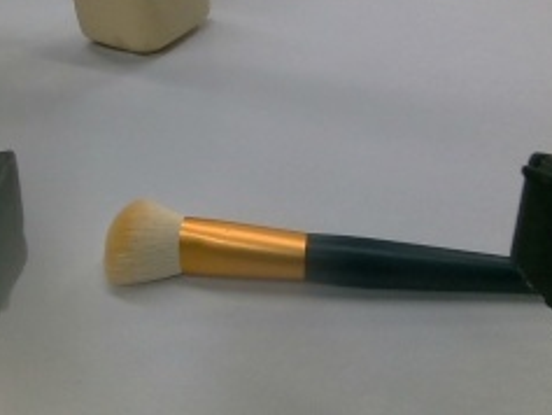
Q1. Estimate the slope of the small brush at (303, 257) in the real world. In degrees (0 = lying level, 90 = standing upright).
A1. 4 degrees

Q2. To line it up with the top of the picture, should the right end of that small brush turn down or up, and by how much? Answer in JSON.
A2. {"turn": "up", "degrees": 6}

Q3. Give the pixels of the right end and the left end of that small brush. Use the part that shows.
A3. (529, 279) and (106, 237)

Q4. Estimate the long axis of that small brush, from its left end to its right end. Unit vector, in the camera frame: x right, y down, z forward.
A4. x=1.00, y=0.08, z=-0.04

